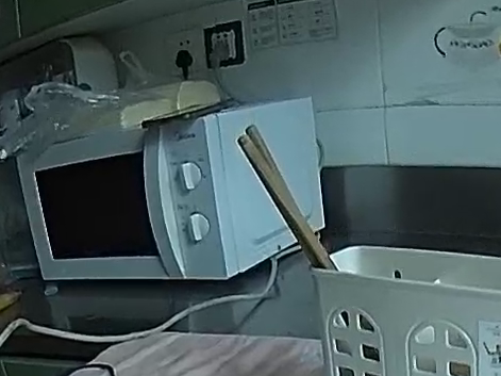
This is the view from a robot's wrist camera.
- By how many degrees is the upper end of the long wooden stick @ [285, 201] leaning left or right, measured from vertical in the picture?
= 31° left
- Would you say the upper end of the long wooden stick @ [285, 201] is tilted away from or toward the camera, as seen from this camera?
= Toward
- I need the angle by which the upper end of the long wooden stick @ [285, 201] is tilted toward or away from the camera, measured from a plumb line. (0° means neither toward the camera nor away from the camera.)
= 1° toward
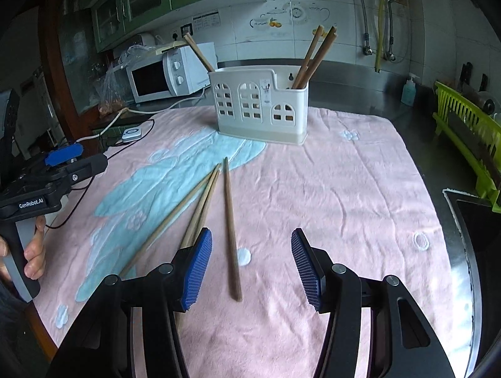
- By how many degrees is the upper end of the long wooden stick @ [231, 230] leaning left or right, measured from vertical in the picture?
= 5° left
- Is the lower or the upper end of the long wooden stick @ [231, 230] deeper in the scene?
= Upper
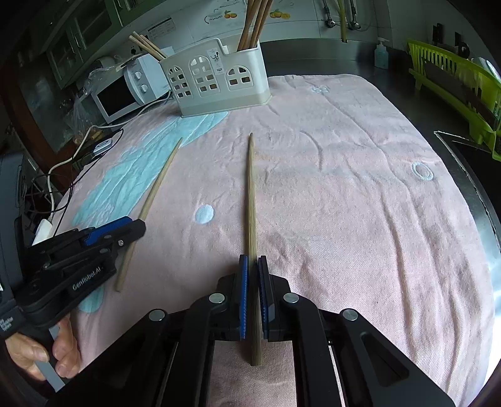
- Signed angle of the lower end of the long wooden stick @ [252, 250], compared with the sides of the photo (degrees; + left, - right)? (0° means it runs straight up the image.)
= -2
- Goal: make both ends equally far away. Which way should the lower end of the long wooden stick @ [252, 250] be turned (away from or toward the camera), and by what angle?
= Turn it 41° away from the camera
